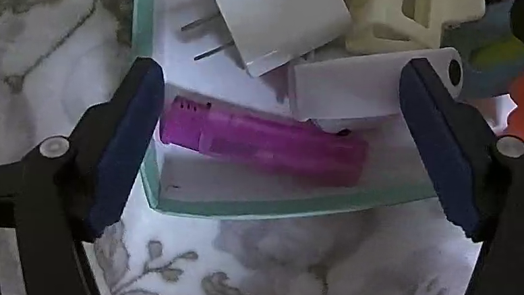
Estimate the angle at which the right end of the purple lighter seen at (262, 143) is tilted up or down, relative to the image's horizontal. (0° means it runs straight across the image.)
14 deg down.
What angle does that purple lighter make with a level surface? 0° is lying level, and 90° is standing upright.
2 deg.
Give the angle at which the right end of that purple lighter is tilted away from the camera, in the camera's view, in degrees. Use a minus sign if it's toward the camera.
10
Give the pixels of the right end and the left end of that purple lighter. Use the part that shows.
(365, 164) and (162, 114)
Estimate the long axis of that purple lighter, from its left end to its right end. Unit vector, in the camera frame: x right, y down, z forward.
x=0.96, y=0.24, z=0.16
